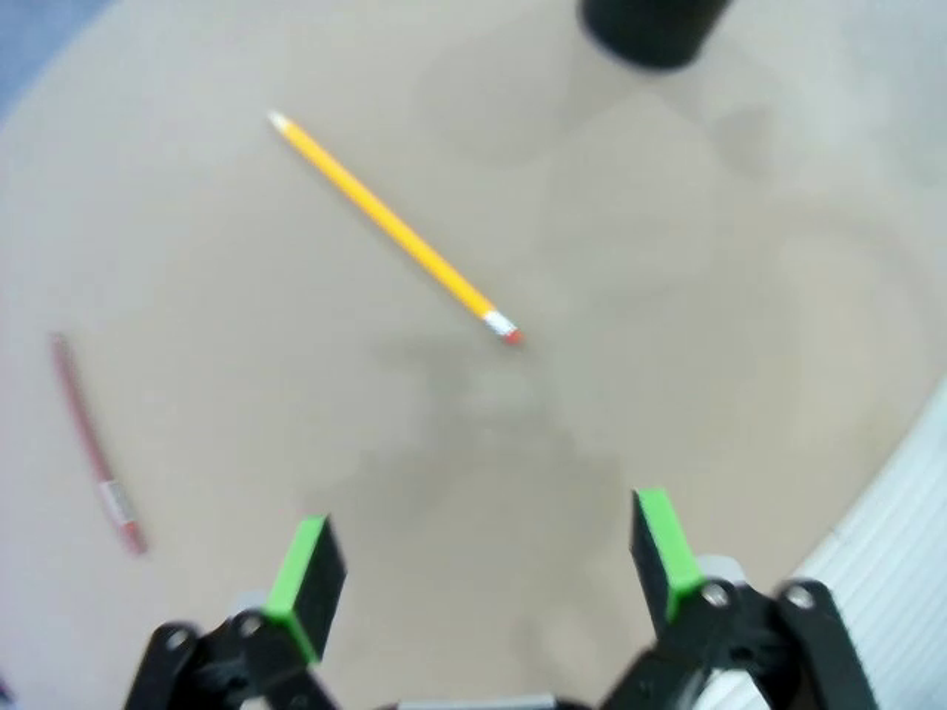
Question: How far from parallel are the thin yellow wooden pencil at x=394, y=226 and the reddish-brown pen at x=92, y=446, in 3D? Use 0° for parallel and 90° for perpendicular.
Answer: 18 degrees

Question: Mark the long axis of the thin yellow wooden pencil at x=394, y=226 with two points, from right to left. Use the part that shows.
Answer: x=517, y=342 and x=270, y=113

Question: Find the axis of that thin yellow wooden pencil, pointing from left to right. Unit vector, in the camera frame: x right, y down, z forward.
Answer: x=0.72, y=0.69, z=-0.04

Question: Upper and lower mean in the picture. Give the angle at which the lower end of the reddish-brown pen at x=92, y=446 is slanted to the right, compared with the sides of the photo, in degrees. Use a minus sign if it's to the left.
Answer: 21

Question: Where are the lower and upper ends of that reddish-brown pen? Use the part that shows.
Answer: x=140, y=554 and x=54, y=334

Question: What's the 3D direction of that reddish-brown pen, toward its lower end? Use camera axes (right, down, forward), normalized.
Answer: x=0.46, y=0.88, z=-0.05

